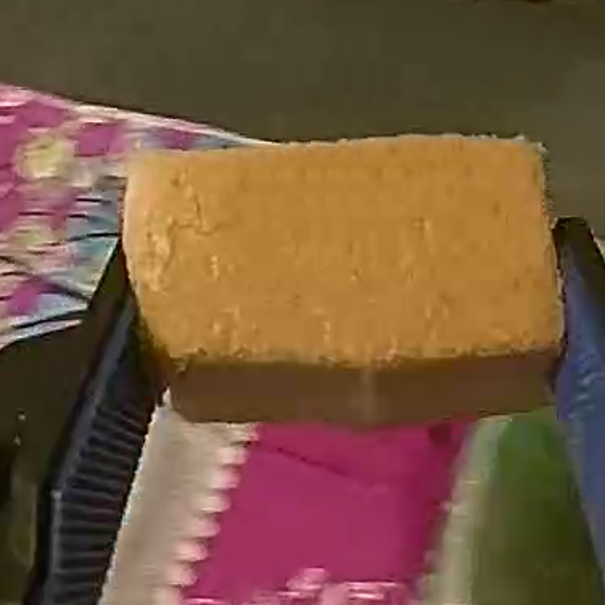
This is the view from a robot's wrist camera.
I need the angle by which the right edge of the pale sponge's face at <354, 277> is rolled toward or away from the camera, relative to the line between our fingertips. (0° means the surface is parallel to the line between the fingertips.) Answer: 1° away from the camera.
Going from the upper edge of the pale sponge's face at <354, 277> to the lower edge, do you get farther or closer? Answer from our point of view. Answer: Closer.
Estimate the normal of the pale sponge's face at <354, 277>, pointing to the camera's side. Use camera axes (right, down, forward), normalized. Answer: [-0.03, -0.34, -0.94]
